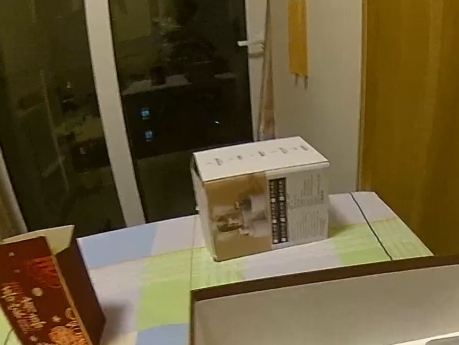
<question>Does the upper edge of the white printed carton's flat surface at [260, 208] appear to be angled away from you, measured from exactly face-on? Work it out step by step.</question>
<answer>Normal (right, down, forward): [0.18, 0.33, -0.93]
Result: No</answer>
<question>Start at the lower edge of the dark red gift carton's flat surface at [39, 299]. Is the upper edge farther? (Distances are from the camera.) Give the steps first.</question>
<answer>Normal (right, down, forward): [0.02, 0.33, -0.94]
Result: No</answer>
